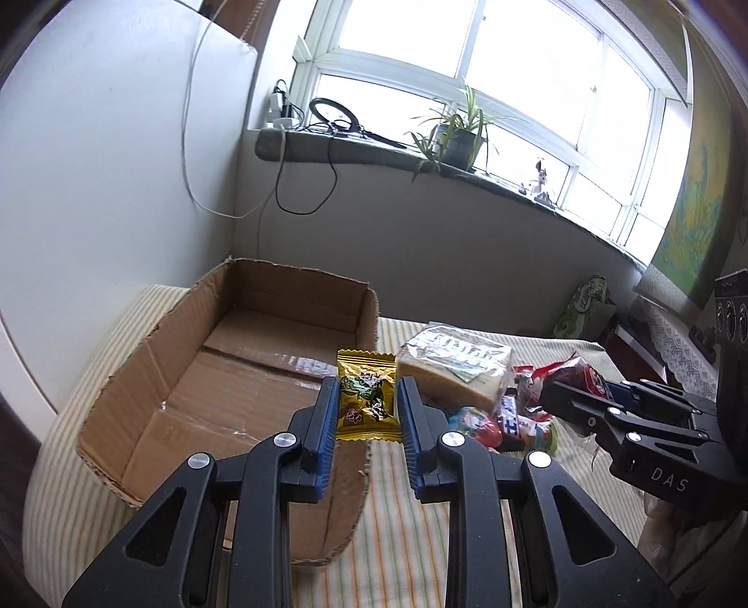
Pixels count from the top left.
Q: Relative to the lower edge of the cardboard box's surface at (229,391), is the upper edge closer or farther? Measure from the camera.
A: farther
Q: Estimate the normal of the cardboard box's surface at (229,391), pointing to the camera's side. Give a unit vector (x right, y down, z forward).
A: [0.23, -0.82, -0.53]
